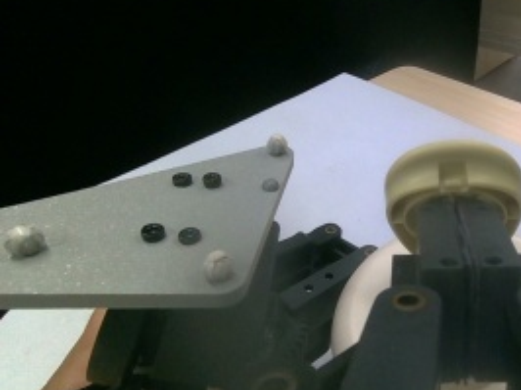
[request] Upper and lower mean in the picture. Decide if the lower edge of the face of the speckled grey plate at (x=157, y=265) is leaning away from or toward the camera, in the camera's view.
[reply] toward
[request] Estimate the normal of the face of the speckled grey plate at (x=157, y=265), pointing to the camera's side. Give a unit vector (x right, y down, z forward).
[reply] (-0.03, -0.84, -0.55)
